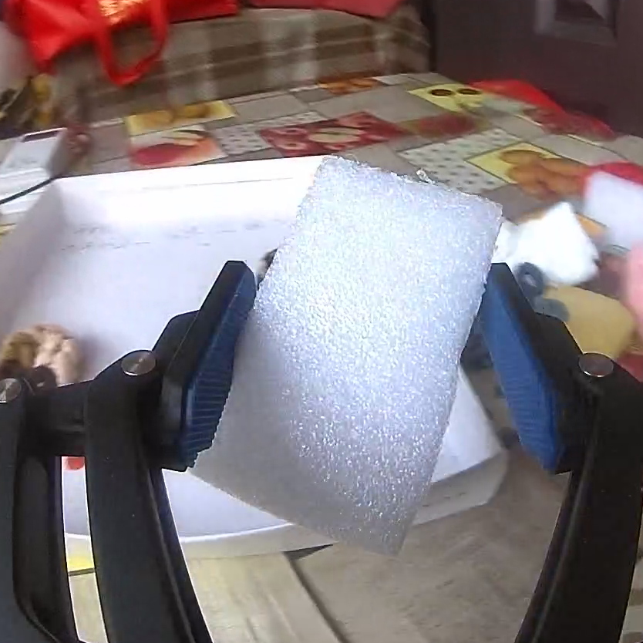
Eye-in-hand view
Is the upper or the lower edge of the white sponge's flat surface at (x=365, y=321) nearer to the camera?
lower
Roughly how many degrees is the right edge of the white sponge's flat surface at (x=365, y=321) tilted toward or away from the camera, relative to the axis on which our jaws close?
toward by 1°
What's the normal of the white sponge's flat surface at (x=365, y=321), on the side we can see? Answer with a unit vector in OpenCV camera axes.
x=-0.09, y=-0.22, z=-0.97
